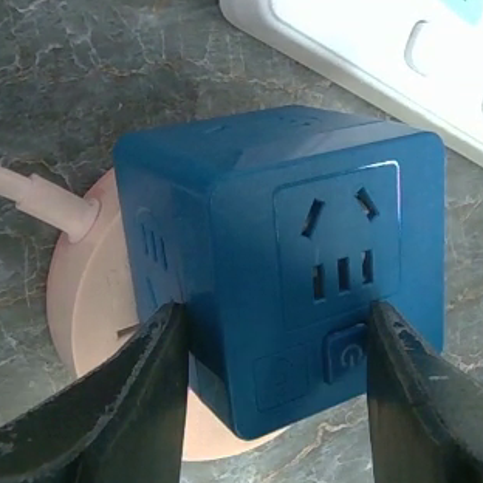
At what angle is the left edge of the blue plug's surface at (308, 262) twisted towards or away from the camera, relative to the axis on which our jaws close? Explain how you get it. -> Normal (right, down, forward): x=0.45, y=0.26, z=-0.85
Line between the fingertips: x=1.00, y=-0.01, z=-0.06
Result: towards by 30 degrees
